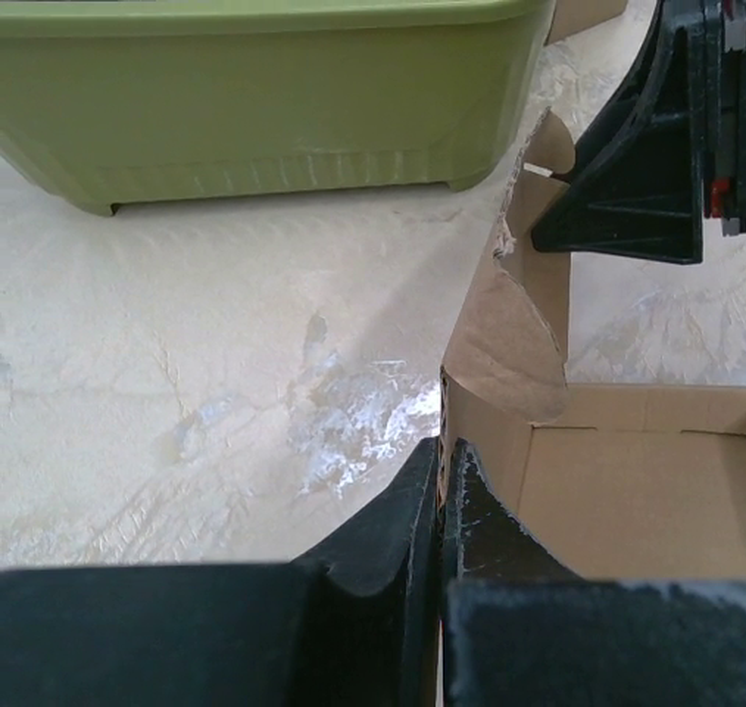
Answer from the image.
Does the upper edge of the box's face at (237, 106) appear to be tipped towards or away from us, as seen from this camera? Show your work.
Normal (right, down, forward): [0.08, 0.95, -0.30]
Result: towards
